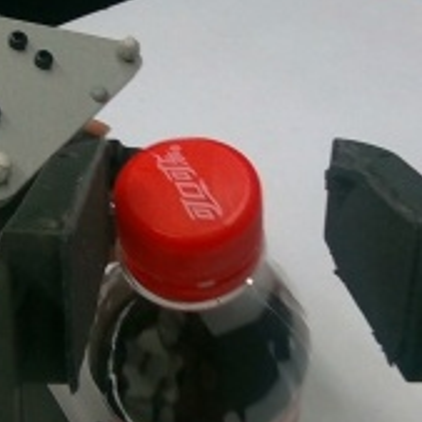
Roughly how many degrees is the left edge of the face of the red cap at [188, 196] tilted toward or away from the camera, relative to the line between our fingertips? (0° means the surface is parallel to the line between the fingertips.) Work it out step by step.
Normal (right, down, forward): [-0.01, -0.60, -0.80]
Line between the fingertips: [1.00, 0.00, 0.08]
Result: away from the camera by 4°

